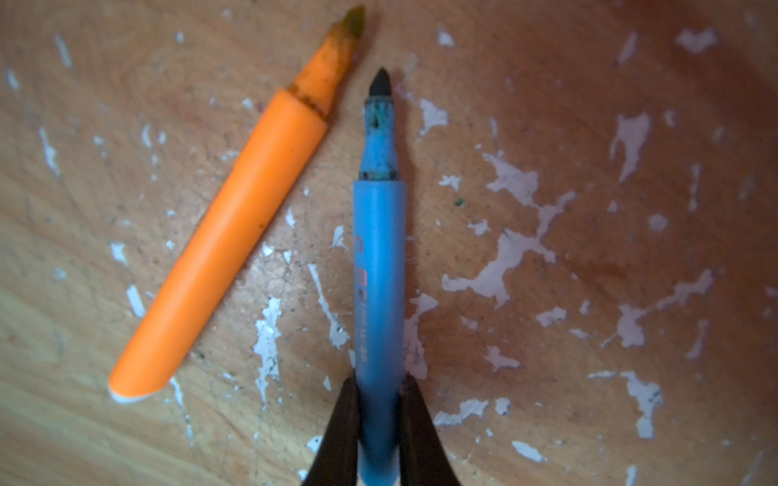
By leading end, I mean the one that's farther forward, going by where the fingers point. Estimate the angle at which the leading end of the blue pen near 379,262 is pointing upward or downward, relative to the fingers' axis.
72 degrees upward

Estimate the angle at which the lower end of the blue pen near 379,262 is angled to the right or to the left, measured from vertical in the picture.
0 degrees

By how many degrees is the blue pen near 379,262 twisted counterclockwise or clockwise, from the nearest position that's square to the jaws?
0 degrees

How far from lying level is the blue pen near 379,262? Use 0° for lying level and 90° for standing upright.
4 degrees

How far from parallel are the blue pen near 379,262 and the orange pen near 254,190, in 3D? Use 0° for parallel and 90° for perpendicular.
36 degrees

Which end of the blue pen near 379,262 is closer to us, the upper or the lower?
The upper end

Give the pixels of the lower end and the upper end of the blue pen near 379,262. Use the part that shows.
378,485 and 380,68

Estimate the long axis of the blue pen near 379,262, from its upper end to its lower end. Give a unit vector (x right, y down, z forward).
[-0.01, 0.98, 0.18]

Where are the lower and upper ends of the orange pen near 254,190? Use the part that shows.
124,403 and 364,8

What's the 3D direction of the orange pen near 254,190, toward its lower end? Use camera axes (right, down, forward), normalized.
[-0.59, 0.80, 0.12]

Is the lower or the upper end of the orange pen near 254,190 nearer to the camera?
The upper end

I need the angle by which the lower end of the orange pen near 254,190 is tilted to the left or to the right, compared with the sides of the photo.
31 degrees to the left

